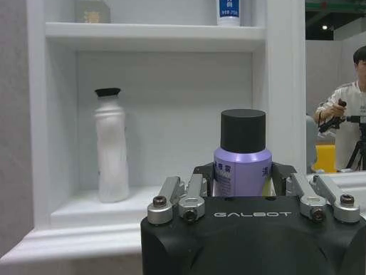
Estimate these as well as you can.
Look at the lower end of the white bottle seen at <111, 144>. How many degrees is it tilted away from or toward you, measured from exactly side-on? 7° away from me
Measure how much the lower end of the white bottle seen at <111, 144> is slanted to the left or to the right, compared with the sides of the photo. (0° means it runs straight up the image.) 3° to the right
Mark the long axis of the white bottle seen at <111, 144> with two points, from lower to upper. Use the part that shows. <115, 201> and <108, 88>
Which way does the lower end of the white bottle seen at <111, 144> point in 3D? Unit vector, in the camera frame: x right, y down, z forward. (0.06, 0.99, 0.12)
